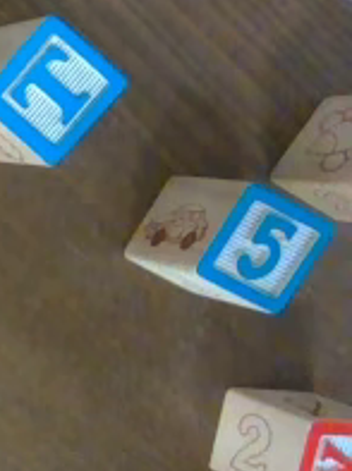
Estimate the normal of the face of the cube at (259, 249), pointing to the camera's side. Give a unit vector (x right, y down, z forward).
x=0.60, y=0.13, z=-0.79
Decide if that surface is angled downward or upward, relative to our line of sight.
Down.
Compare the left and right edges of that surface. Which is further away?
Right.
